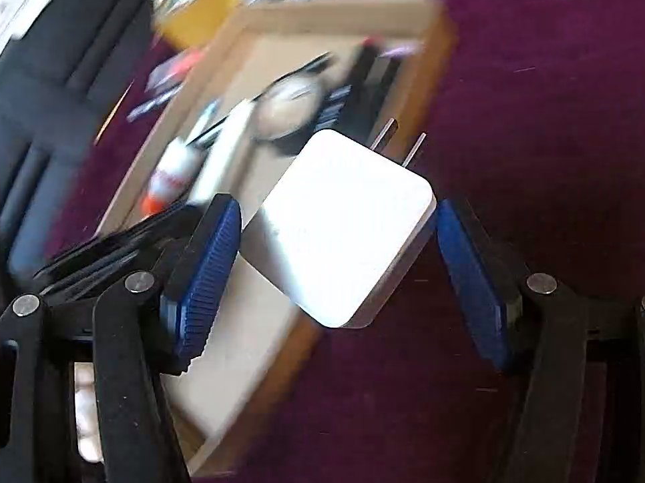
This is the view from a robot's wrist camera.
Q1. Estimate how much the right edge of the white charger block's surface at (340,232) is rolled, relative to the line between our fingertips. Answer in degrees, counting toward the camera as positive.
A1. 21

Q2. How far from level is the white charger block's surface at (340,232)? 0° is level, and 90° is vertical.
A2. 8°

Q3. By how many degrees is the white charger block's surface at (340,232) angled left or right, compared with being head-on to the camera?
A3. 21° left

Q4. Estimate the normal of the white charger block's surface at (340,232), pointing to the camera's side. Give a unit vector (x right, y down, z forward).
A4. x=-0.39, y=-0.22, z=-0.90

